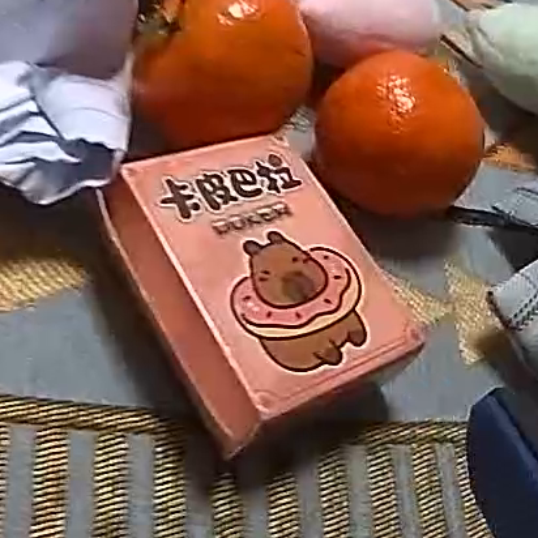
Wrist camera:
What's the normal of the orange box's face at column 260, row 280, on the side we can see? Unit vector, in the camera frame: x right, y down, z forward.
[0.35, -0.54, -0.77]

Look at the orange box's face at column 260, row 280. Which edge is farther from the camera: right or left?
the right edge

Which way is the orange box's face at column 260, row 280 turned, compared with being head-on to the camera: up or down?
up

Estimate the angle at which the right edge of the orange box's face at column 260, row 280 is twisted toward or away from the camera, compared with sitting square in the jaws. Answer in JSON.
{"direction": "away", "degrees": 16}

